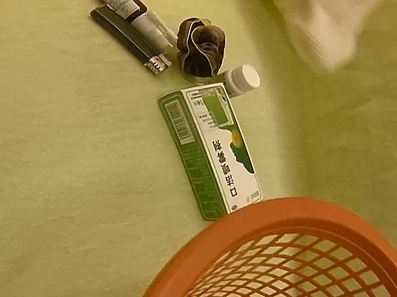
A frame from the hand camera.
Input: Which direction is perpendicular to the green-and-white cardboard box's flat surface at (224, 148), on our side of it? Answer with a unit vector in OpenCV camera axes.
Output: [0.68, -0.18, -0.71]
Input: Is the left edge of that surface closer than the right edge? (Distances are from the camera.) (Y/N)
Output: Y
